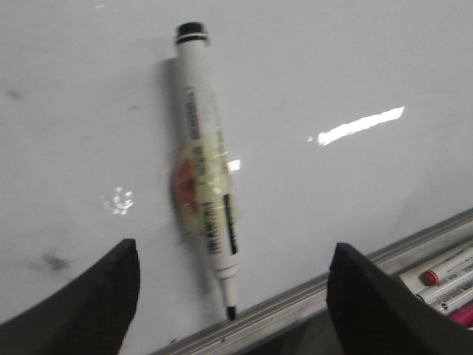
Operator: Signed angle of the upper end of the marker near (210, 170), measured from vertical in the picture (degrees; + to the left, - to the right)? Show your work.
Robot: Ends: upper (186, 23); lower (233, 319)
Result: 9
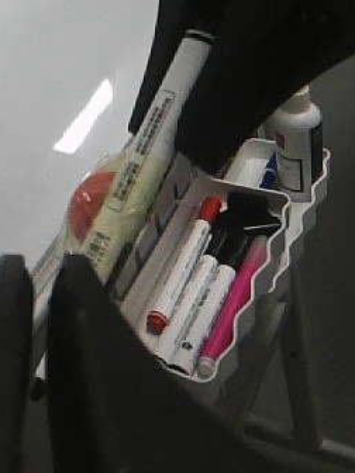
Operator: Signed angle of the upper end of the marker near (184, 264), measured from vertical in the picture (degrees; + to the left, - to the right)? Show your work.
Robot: Ends: upper (216, 197); lower (153, 332)
Result: -25
